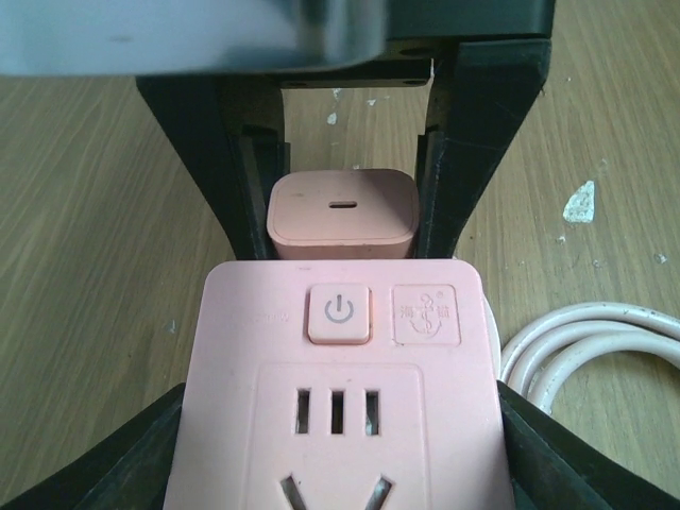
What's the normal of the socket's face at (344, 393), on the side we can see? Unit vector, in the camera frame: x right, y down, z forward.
(-0.05, -0.50, -0.86)

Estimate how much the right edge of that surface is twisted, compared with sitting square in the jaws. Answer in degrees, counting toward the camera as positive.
2

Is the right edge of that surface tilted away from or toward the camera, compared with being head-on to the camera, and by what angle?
2° toward

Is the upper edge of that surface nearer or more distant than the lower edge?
More distant

